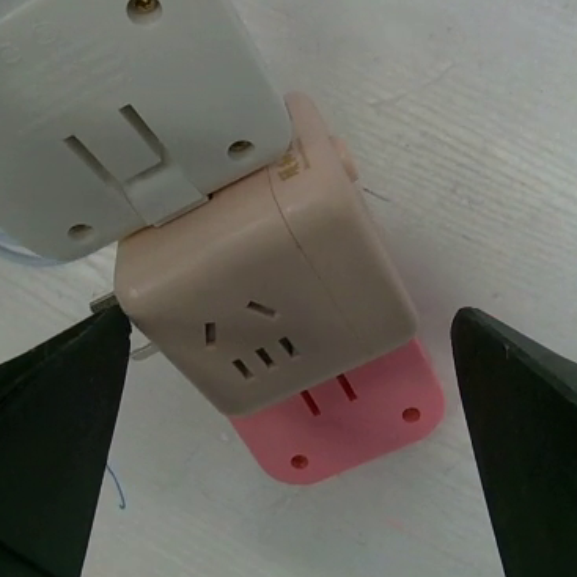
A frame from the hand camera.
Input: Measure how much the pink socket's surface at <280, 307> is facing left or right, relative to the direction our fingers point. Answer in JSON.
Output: {"direction": "right", "degrees": 7}
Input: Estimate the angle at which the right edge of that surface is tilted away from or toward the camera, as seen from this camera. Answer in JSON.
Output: {"direction": "away", "degrees": 7}
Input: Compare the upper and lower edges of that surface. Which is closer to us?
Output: upper
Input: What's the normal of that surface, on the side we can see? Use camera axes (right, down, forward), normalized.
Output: x=0.10, y=0.59, z=-0.80
